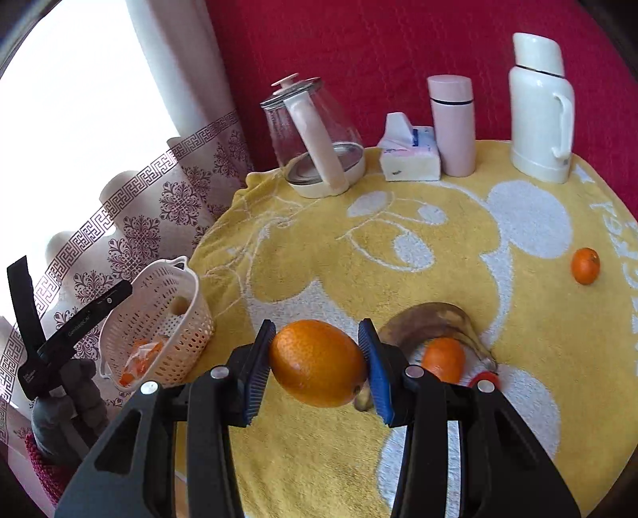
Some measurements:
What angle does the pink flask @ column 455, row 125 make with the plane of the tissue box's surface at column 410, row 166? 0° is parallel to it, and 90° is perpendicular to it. 6°.
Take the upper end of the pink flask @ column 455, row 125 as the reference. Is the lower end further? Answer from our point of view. Yes.
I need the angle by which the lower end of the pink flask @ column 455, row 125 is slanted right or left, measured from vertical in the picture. 6° right.
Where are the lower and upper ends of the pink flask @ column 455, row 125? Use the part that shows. column 458, row 176 and column 447, row 75
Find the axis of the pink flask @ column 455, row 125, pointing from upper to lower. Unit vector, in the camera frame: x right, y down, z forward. (0.36, 0.61, 0.71)
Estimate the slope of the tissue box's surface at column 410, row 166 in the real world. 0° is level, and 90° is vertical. 87°.
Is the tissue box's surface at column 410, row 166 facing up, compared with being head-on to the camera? No.
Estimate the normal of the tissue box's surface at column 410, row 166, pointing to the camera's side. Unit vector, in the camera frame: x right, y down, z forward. (-0.36, 0.72, -0.60)
